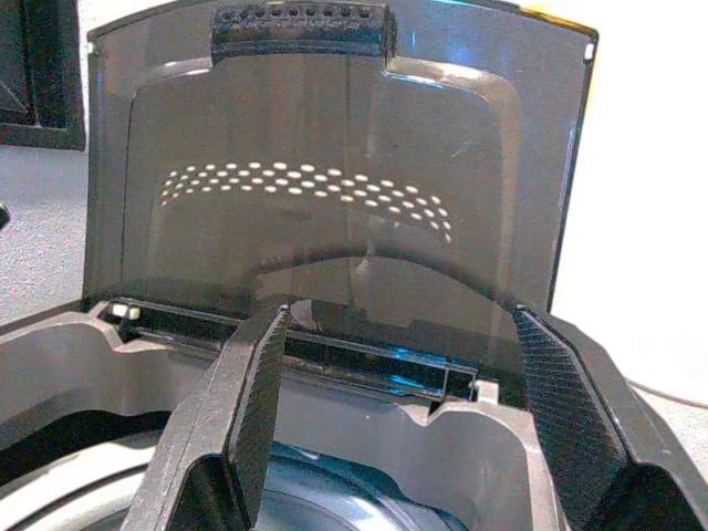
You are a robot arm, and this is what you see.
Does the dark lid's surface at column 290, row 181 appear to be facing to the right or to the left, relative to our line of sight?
Left

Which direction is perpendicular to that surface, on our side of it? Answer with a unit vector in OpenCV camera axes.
x=-0.33, y=0.19, z=-0.92

